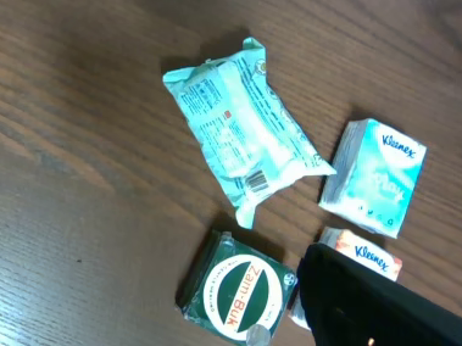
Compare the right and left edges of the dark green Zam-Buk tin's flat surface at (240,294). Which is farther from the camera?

Right

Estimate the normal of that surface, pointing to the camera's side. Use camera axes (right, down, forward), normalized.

[0.39, -0.03, -0.92]

